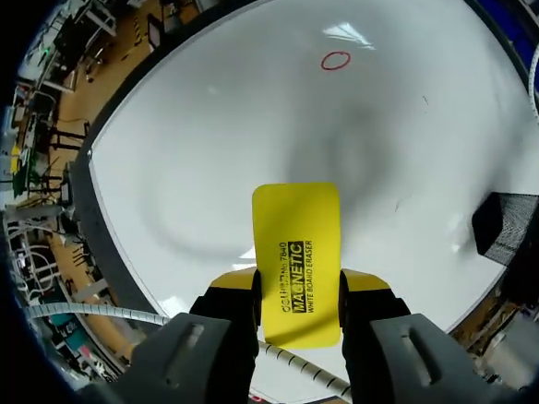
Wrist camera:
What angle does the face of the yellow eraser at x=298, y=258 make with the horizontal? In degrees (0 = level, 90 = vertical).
11°

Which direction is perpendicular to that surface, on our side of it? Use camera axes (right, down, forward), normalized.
[-0.15, -0.09, -0.98]

